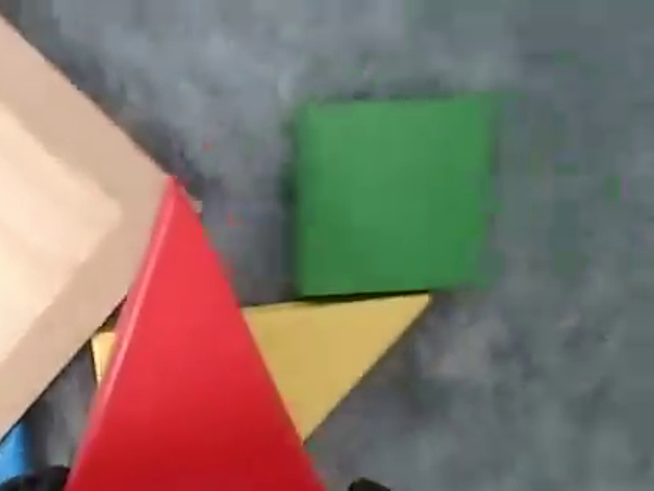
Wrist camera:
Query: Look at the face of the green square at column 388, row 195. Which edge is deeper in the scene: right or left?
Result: the right edge
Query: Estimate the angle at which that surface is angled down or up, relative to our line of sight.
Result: down by 2°
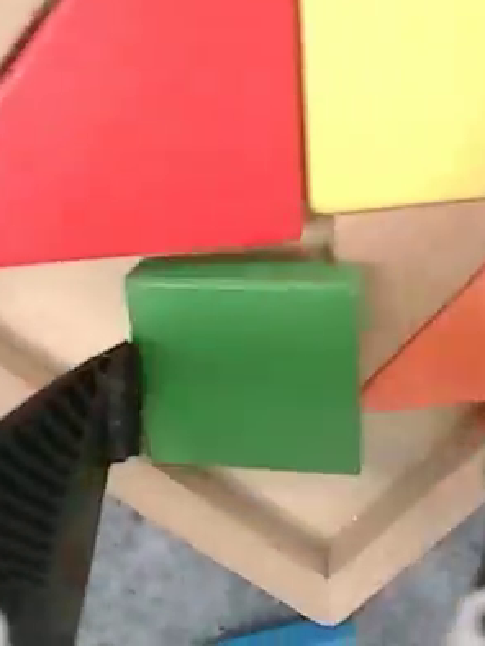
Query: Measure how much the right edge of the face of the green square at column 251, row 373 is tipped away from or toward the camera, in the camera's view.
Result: toward the camera by 6°
